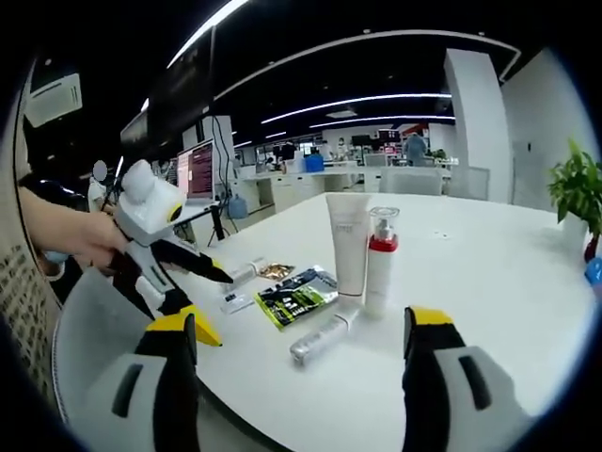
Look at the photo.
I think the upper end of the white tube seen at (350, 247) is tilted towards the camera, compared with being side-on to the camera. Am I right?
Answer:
Yes.
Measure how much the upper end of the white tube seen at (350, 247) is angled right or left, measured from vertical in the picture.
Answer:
Left by 2°.
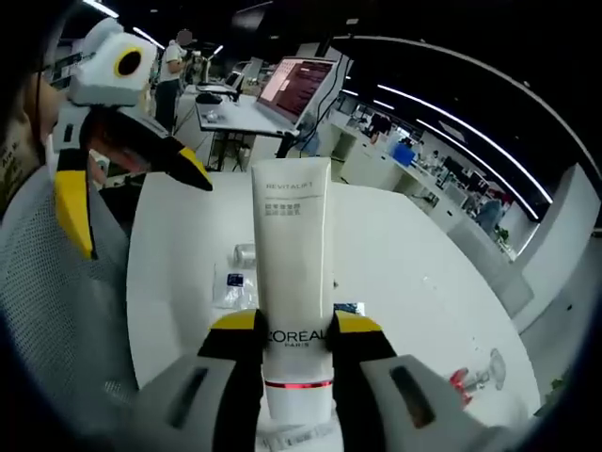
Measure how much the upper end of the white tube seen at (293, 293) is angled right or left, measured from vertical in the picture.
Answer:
Left by 1°.
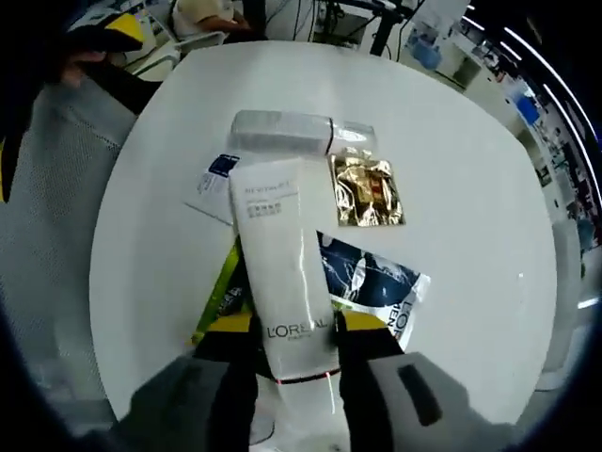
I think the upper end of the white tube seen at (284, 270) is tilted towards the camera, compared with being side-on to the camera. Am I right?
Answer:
No.
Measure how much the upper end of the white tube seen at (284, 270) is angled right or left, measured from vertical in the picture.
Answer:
Left by 12°.
